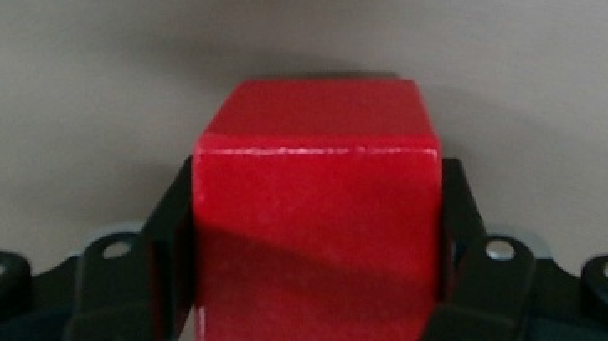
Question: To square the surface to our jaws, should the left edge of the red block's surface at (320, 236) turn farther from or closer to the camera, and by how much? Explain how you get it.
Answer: Normal (right, down, forward): (-0.06, 0.36, -0.93)
Line between the fingertips: (1.00, 0.00, -0.10)
Result: Turn it 2 degrees farther from the camera.

